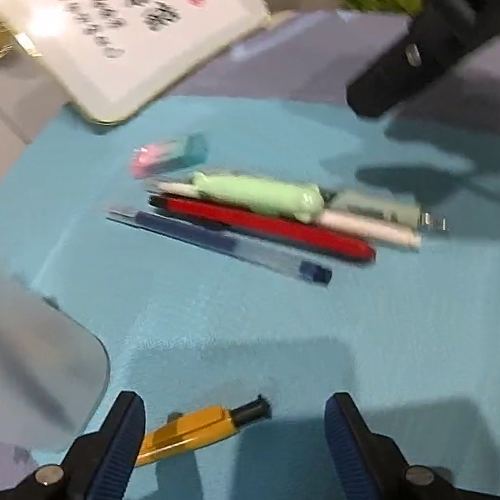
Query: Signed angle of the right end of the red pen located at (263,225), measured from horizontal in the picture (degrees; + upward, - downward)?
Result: -14
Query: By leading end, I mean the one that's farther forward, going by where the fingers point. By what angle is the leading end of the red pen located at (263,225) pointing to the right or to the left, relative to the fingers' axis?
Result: 57 degrees left
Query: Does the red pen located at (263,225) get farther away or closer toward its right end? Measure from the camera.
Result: Closer
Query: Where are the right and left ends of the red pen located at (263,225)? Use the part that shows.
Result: (375,256) and (149,200)
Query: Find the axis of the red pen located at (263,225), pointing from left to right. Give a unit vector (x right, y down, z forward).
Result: [0.85, 0.24, -0.47]
